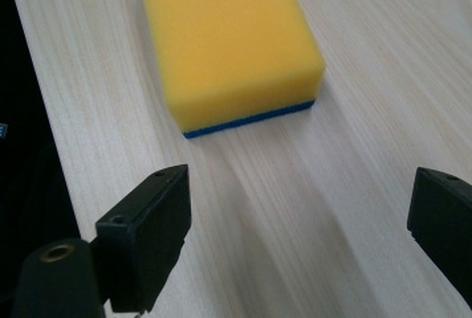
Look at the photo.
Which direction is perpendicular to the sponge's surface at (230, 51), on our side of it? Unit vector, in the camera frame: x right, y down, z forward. (-0.08, -0.31, -0.95)
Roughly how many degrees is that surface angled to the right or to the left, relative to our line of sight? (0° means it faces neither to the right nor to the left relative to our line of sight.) 6 degrees left
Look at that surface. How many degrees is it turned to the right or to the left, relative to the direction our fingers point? 2 degrees right
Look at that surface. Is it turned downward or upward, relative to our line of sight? up
